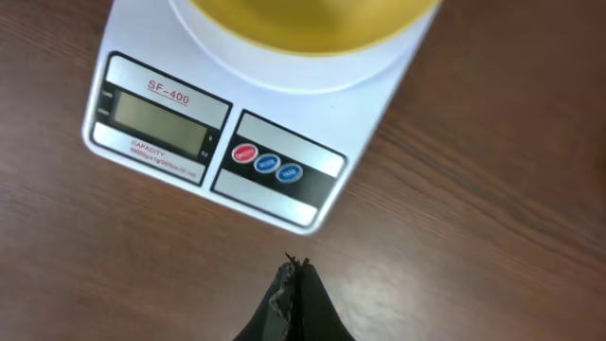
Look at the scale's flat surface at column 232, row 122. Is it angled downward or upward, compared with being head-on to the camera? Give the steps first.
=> Normal (right, down, forward): x=0.03, y=0.35, z=-0.94
Result: downward
